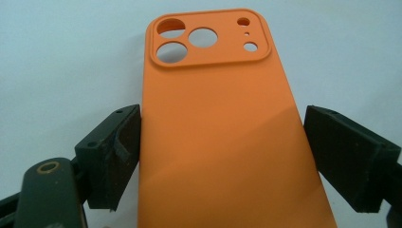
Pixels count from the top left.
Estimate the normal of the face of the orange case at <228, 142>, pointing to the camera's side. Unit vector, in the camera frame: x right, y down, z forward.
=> (0.00, -0.40, -0.91)
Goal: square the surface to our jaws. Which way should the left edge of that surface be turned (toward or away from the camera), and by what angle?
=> 0°
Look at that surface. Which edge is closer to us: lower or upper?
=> lower
